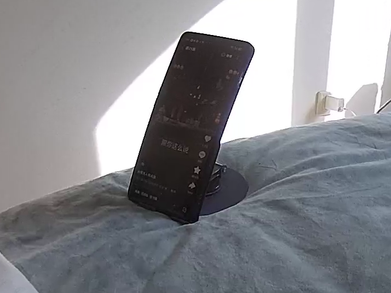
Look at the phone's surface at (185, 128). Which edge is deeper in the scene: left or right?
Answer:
left
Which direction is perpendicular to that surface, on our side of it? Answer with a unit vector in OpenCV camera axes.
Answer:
[-0.48, -0.10, -0.87]
